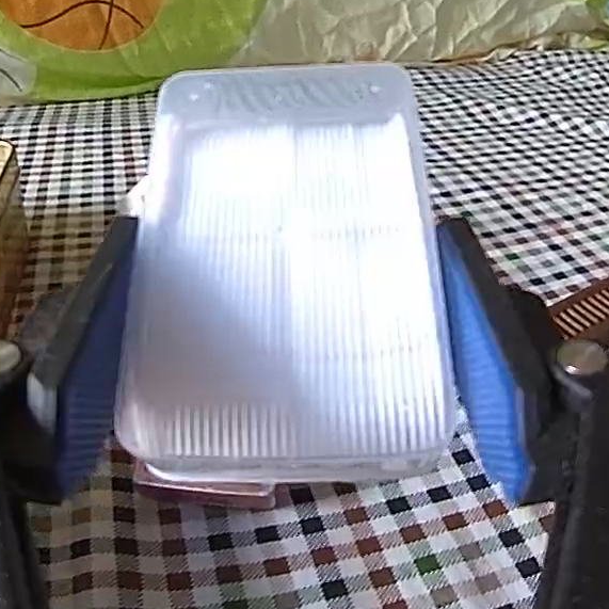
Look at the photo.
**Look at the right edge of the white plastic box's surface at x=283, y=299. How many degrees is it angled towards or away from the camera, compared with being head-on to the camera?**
0°

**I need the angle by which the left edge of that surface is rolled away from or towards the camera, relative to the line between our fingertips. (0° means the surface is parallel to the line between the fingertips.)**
1° away

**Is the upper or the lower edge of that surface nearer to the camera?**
lower

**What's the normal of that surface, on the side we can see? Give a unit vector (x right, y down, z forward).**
x=0.02, y=-0.30, z=-0.95

